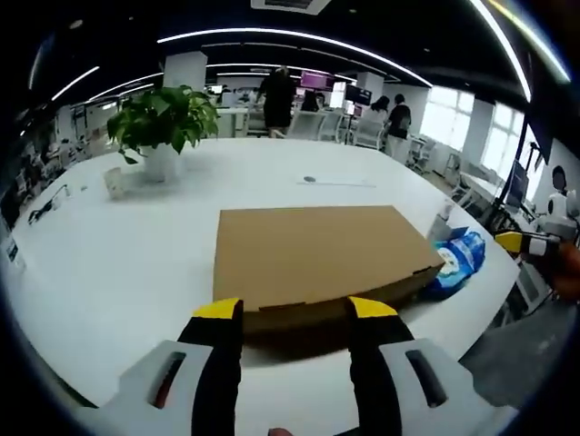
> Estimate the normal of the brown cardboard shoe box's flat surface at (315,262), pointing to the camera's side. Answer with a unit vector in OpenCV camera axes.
[0.08, -0.81, -0.58]
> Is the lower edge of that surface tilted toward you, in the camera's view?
Yes
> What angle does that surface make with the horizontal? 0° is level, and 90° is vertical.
1°
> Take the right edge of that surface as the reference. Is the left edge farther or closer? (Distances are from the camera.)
Closer
